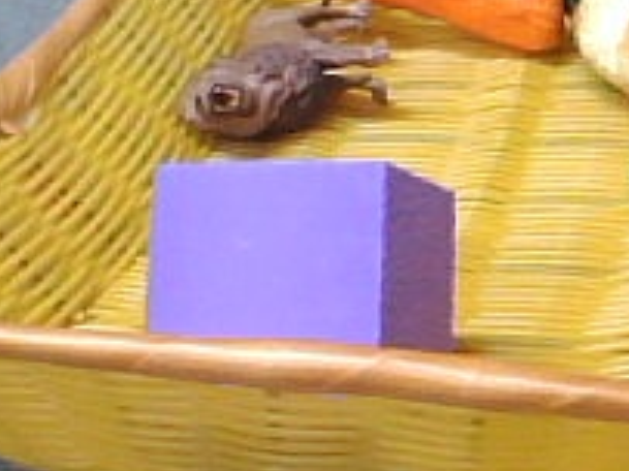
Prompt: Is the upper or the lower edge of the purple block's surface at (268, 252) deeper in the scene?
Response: Upper

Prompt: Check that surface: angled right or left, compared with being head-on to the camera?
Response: Left

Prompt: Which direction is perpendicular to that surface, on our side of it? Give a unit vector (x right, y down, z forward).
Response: x=-0.28, y=-0.29, z=-0.92

